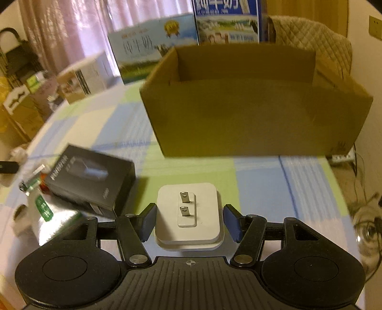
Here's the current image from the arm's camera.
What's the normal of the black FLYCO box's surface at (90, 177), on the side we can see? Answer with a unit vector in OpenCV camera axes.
[0.16, -0.62, -0.77]
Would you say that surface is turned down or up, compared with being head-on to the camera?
up
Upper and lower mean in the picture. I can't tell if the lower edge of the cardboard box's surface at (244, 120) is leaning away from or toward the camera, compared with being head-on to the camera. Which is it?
away
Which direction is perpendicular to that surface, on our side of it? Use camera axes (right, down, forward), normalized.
[-0.11, 0.75, -0.65]
